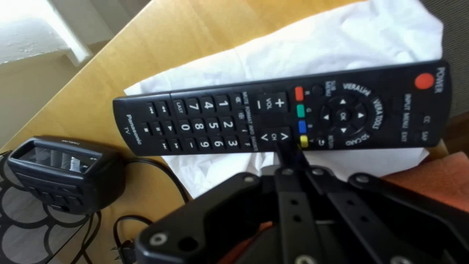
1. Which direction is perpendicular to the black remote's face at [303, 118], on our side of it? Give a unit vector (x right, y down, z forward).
(-0.27, 0.43, -0.86)
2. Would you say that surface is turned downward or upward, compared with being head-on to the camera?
downward
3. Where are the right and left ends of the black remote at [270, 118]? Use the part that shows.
[451, 104] and [115, 130]
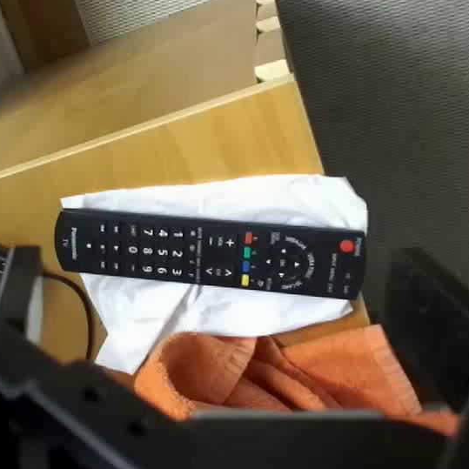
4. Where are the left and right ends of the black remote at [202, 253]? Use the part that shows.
[54, 236] and [364, 272]
